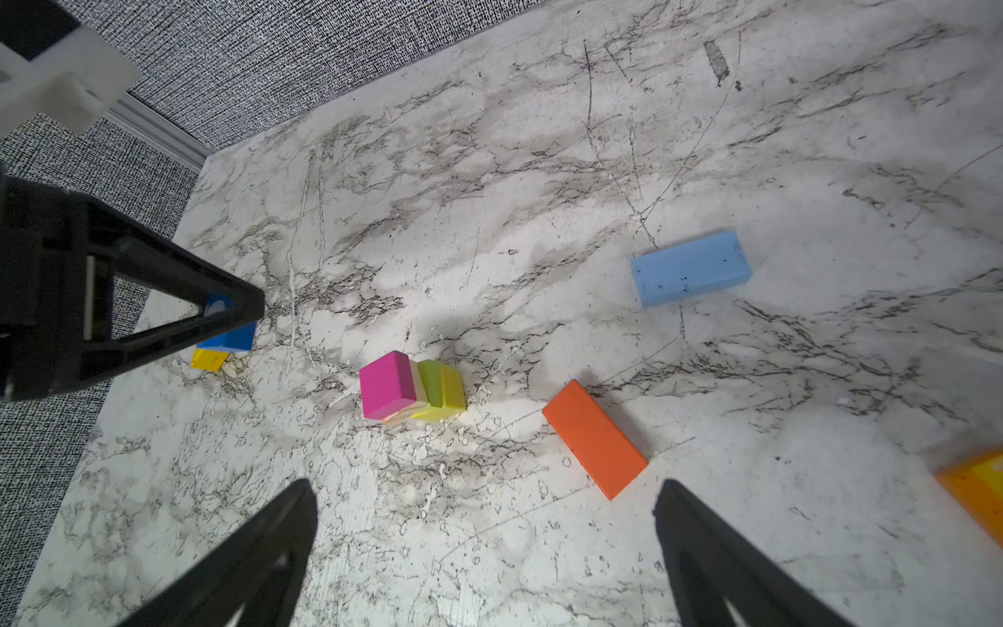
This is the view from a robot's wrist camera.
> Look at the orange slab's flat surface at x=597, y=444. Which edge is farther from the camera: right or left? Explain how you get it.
Normal (right, down, forward): (-0.41, -0.31, -0.86)
Result: Left
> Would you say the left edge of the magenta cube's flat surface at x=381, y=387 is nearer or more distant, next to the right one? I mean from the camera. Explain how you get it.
Normal (right, down, forward): (-0.40, -0.33, -0.86)
Result: More distant
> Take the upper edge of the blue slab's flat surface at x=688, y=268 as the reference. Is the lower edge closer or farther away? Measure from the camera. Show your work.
Normal (right, down, forward): (-0.40, -0.31, -0.86)
Result: Closer
